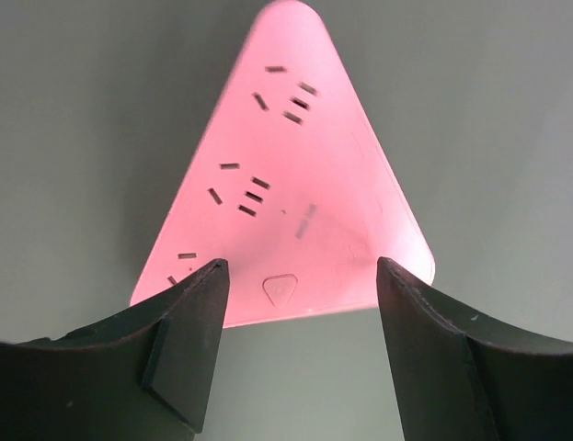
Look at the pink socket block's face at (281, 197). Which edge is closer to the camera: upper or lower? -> upper
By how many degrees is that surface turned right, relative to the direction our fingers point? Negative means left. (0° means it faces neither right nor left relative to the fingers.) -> 6
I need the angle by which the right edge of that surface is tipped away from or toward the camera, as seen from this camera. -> 1 degree away
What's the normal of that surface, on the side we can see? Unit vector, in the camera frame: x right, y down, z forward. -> x=0.03, y=0.26, z=-0.97
